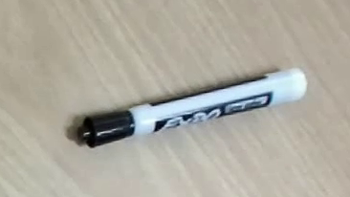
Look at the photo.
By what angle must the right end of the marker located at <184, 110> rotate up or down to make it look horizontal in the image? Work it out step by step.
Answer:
Ends: right <306, 82>; left <78, 134>
Result: turn it down by 13 degrees
